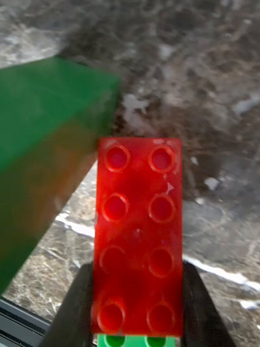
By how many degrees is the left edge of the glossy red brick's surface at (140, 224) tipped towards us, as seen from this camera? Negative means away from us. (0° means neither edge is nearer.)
-1
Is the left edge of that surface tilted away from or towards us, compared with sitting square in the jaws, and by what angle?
2° away.
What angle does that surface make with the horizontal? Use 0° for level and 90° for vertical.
34°.
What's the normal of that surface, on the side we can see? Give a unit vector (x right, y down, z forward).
(-0.06, -0.03, -1.00)
